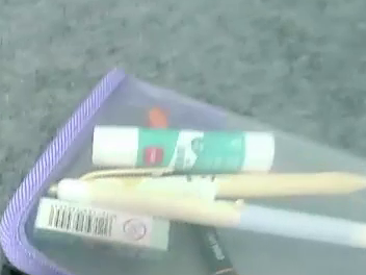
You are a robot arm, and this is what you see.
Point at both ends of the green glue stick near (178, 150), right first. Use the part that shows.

(273, 156) and (92, 146)

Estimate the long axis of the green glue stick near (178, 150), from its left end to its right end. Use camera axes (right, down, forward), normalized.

x=1.00, y=0.07, z=0.06

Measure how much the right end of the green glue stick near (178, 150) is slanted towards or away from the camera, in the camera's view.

away by 3 degrees

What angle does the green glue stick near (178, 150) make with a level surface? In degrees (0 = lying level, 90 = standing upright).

11 degrees

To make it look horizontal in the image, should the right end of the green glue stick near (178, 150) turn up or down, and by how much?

turn it up by 3 degrees

